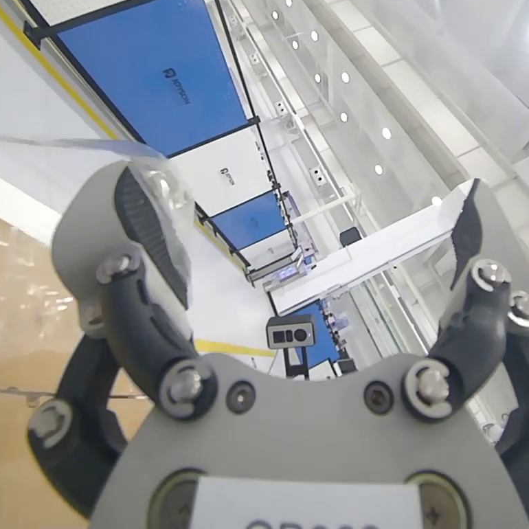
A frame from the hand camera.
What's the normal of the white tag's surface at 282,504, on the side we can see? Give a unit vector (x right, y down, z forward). (-0.12, -0.51, -0.85)
